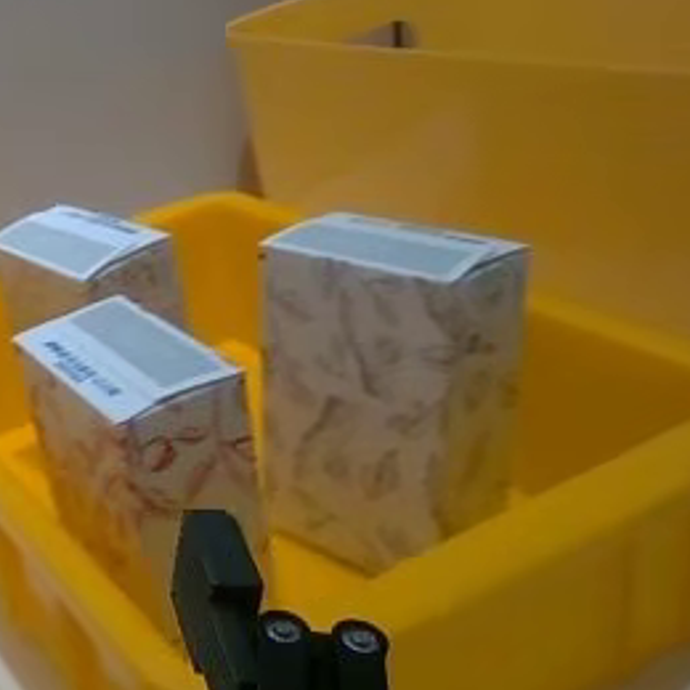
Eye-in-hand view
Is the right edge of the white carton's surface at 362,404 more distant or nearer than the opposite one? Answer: Nearer
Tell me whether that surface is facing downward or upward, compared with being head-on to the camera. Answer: Downward
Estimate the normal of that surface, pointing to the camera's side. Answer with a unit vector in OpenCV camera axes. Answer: x=-0.58, y=0.35, z=-0.73
